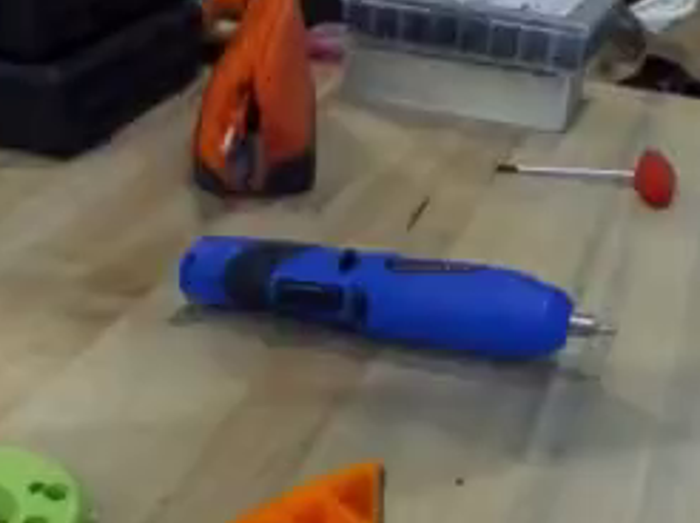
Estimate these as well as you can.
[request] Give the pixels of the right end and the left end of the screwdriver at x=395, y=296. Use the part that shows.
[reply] x=610, y=331 and x=181, y=261
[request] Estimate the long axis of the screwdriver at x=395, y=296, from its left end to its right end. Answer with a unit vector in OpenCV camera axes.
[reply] x=0.96, y=0.14, z=-0.25
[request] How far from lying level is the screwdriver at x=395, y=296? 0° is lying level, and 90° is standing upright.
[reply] 2 deg
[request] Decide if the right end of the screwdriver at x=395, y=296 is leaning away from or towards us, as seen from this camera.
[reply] towards
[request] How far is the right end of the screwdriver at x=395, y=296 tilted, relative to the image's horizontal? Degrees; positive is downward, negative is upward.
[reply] 9
